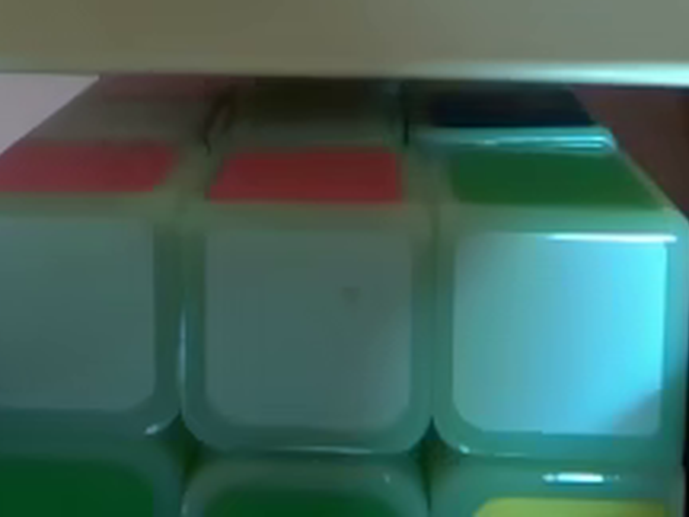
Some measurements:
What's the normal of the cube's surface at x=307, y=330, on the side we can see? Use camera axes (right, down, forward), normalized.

x=-0.01, y=0.34, z=-0.94

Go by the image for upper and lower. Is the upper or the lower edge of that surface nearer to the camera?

Upper

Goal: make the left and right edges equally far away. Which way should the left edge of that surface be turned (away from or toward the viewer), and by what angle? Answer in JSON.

{"turn": "toward", "degrees": 3}

